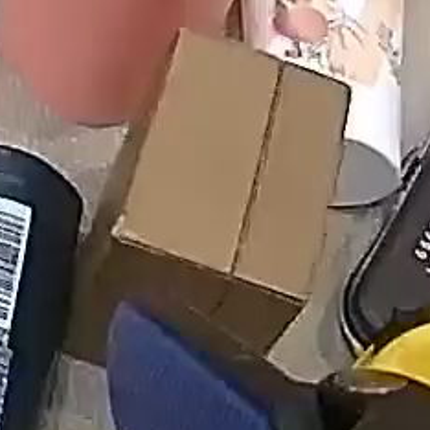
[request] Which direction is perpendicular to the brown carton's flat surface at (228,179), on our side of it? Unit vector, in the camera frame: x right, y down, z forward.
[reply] x=0.34, y=-0.48, z=-0.81
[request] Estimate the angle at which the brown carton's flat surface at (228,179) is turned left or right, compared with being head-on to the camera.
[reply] 23° right
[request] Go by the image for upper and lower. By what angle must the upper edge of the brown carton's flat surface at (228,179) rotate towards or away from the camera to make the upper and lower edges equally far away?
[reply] turn it 32° towards the camera
